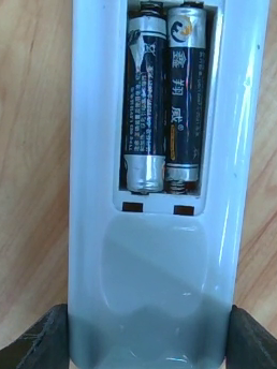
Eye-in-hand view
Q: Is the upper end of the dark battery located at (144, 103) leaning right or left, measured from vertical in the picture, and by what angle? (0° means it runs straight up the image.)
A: Right by 1°.
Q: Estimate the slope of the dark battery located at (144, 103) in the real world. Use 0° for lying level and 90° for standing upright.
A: 2°.
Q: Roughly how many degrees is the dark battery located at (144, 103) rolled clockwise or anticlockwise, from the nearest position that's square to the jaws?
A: Clockwise by 1°.
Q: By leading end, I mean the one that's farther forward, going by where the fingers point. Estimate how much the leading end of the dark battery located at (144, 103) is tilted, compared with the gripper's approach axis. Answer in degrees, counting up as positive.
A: 54
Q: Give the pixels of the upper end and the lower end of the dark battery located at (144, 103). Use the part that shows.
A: (147, 2) and (142, 192)
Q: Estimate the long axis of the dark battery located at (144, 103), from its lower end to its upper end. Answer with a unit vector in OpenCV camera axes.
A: (0.02, -0.99, -0.10)
